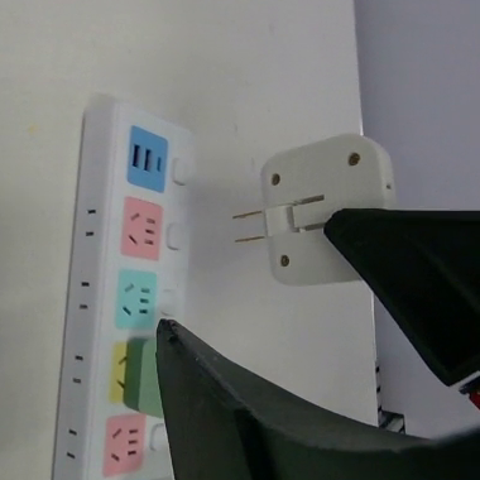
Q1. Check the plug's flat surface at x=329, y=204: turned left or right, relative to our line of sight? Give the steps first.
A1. Normal (right, down, forward): [-0.51, -0.08, -0.86]
Result: Left

